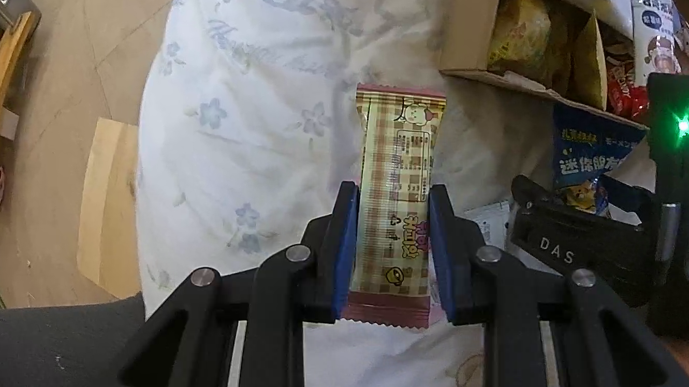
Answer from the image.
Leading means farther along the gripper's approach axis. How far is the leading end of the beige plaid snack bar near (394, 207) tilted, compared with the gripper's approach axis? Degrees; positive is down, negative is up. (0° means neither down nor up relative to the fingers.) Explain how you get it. Ends: upper (403, 87); lower (384, 325)
Axis, lower to upper (right, down, forward): [0.12, -0.98, 0.13]
Fingers: [0.12, -0.50, 0.86]
Result: -52
